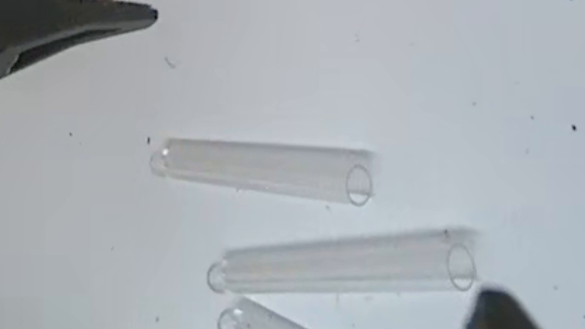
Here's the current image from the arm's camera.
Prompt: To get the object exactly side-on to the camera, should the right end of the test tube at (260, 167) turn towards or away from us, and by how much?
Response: Turn it 49 degrees away from us

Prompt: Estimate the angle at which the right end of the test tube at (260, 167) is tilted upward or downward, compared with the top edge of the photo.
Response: 7 degrees down

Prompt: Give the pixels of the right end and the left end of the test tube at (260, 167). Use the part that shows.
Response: (372, 180) and (151, 155)

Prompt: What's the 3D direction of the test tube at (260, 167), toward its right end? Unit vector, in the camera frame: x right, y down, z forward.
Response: x=0.69, y=0.05, z=-0.72

